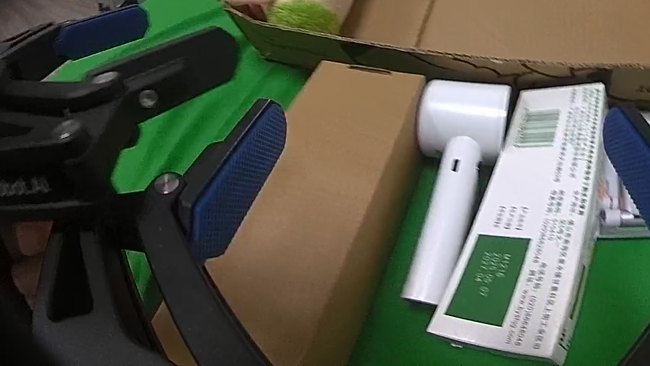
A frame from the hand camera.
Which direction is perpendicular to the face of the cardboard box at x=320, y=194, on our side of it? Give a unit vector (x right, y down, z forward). (-0.24, -0.50, -0.83)
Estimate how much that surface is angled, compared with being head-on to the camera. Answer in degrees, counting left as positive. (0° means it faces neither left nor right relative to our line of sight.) 16
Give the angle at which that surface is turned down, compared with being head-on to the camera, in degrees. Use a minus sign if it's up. -29
